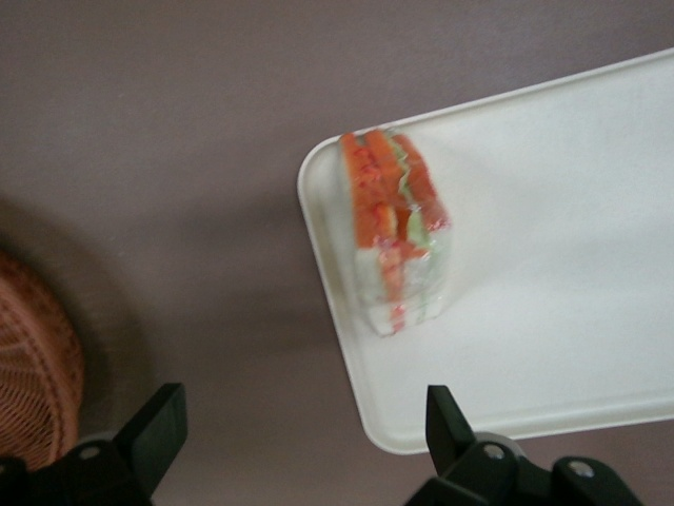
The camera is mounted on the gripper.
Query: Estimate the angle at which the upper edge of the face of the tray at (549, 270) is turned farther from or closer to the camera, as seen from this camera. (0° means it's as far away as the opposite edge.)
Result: 20 deg closer
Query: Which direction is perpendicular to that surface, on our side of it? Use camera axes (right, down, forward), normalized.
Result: x=-0.10, y=0.28, z=-0.96
